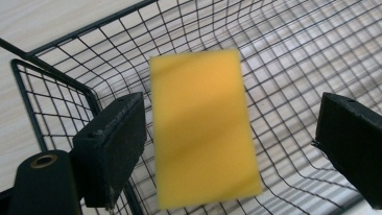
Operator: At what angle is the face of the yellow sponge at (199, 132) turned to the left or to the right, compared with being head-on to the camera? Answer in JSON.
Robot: {"direction": "left", "degrees": 3}
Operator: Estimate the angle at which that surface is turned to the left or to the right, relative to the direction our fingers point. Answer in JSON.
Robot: {"direction": "none", "degrees": 0}
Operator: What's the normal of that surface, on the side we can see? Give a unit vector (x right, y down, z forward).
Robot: x=-0.09, y=-0.19, z=-0.98
